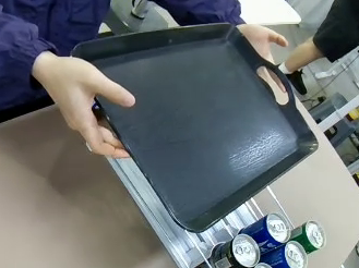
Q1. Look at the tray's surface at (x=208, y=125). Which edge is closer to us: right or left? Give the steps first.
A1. Normal (right, down, forward): [0.52, -0.48, -0.71]
Result: the left edge

